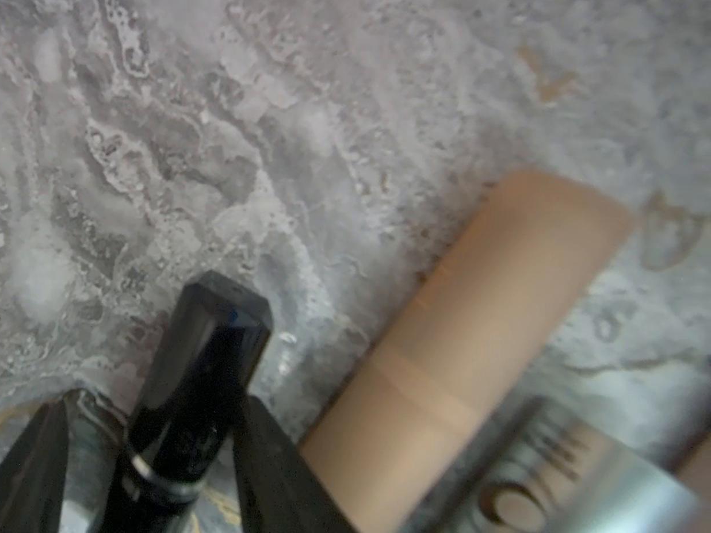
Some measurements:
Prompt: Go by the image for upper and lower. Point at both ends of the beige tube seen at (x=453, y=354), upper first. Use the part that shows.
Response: (x=578, y=183) and (x=339, y=508)

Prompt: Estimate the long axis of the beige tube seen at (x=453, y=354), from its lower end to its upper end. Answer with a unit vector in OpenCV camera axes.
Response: x=0.55, y=-0.83, z=0.00

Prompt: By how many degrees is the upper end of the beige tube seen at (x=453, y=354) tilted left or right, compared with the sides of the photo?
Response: 36 deg right

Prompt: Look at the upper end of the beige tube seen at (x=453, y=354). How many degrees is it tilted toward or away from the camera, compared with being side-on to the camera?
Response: 3 deg toward the camera

